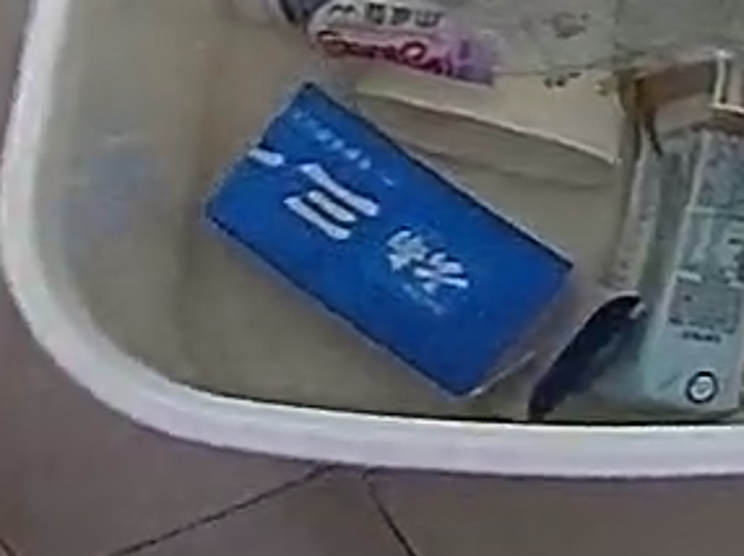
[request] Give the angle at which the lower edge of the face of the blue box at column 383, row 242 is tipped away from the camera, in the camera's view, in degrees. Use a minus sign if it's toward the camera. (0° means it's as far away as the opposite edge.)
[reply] 5
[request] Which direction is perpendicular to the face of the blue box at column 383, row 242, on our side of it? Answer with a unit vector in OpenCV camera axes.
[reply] x=-0.04, y=0.12, z=-0.99
